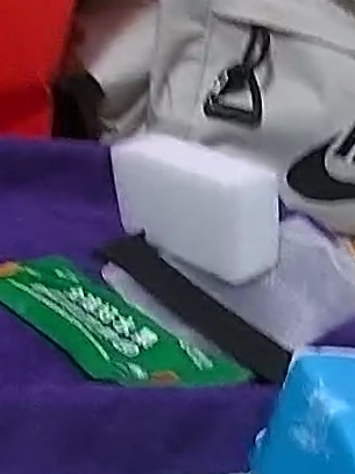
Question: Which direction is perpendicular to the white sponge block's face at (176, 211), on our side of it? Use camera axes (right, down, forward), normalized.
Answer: (-0.70, 0.23, -0.68)

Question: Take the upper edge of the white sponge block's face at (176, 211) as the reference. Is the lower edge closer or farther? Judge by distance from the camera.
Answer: farther

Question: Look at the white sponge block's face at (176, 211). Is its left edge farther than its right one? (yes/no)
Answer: yes

